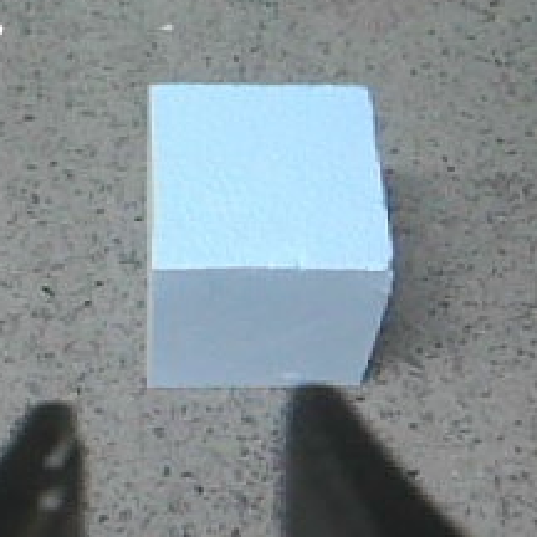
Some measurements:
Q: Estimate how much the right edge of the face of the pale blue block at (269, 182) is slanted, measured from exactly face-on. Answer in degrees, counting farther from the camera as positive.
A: 7
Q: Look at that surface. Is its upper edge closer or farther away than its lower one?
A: Farther away.
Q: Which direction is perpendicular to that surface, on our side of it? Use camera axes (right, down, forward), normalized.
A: (0.09, -0.55, -0.83)
